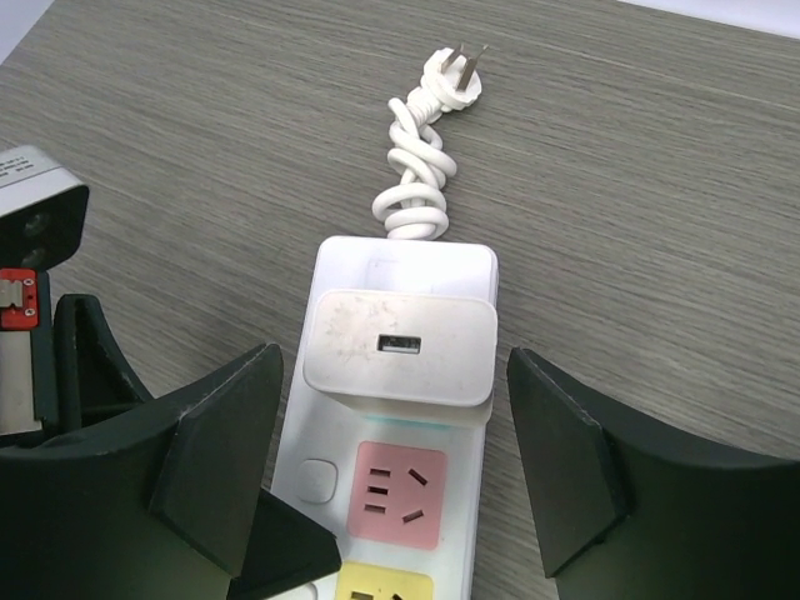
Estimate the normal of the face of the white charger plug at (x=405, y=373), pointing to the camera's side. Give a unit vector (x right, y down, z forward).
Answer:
x=-0.17, y=-0.28, z=-0.94
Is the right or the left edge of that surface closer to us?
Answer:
The right edge
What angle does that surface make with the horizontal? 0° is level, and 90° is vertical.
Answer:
2°
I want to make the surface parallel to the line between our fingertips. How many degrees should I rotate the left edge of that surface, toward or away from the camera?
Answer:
Turn it 10° toward the camera
